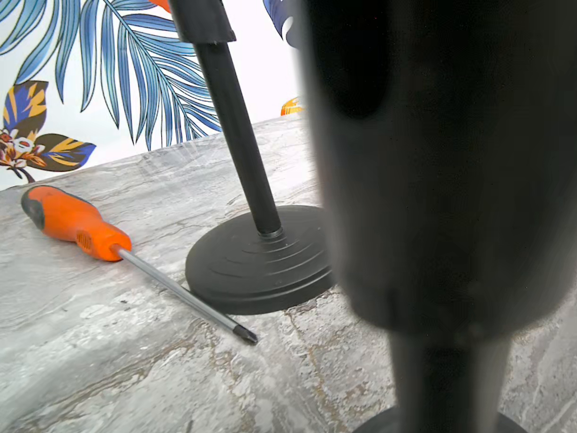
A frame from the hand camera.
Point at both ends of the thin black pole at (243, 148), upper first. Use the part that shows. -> (209, 42) and (271, 234)
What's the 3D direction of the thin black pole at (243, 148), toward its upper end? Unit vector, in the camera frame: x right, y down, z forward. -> (-0.20, -0.84, -0.51)
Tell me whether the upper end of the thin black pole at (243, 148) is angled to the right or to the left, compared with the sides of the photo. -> Left.
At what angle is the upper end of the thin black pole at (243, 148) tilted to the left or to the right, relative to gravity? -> 0°.
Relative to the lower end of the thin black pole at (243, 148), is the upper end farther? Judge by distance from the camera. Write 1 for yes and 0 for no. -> 0
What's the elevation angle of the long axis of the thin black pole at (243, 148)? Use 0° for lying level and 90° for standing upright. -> 86°.
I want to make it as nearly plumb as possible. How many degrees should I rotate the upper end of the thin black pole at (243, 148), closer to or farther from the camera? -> Turn it farther from the camera by 4°.
